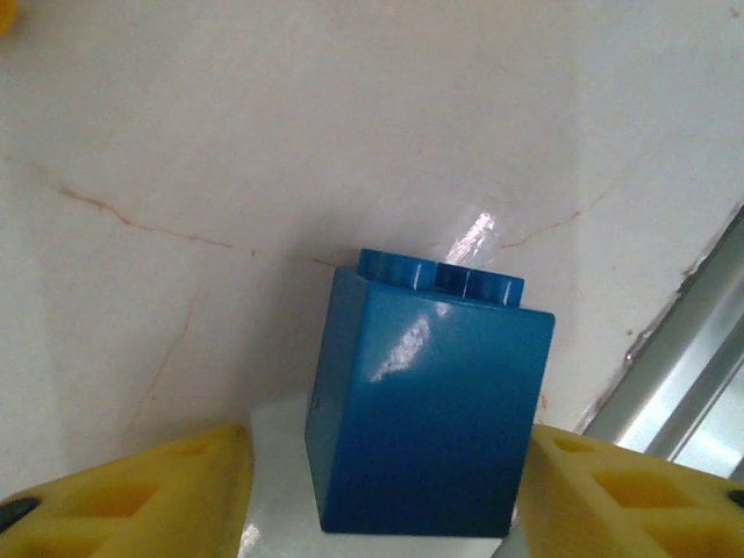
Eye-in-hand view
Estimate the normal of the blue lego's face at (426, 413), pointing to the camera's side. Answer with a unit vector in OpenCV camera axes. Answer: [0.23, 0.08, -0.97]
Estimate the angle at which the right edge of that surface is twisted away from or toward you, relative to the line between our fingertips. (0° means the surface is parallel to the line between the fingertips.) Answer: 14 degrees away from me
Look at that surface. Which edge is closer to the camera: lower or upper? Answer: the upper edge
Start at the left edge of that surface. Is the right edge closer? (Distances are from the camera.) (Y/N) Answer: N
